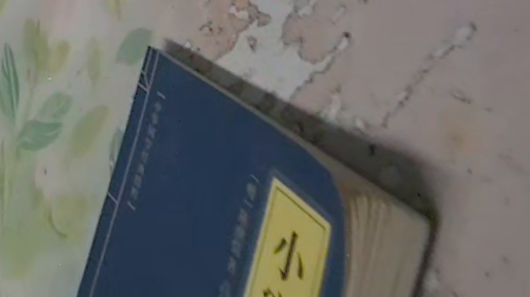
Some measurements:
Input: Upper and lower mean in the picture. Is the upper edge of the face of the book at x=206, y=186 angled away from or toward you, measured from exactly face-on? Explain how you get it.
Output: Normal (right, down, forward): (-0.77, -0.19, -0.61)
Result: Away from me
